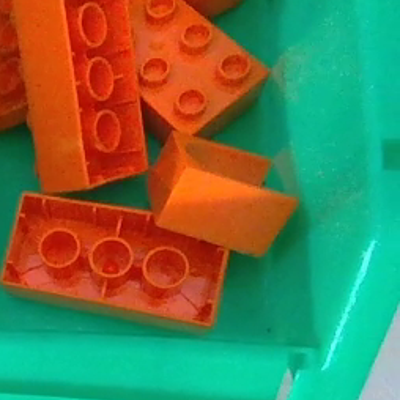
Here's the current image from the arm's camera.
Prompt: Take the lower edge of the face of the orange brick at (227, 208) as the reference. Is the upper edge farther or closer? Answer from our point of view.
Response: closer

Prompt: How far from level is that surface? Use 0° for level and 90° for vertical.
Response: 51°

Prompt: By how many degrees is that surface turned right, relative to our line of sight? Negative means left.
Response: 5

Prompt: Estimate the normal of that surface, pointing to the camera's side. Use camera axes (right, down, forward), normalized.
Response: x=0.05, y=0.55, z=-0.83

